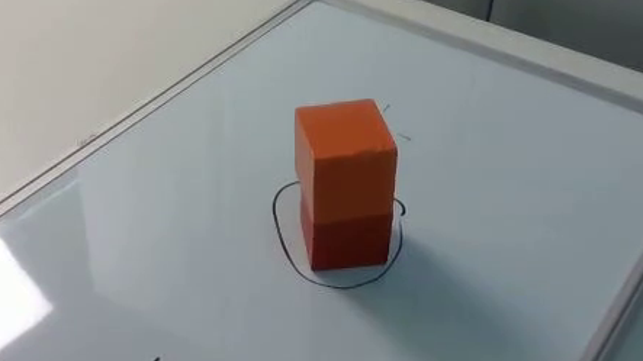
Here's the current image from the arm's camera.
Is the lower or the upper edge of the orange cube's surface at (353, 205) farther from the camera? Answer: lower
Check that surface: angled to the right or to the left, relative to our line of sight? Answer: right
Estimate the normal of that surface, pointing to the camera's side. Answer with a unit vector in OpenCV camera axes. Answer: (0.20, 0.68, -0.71)
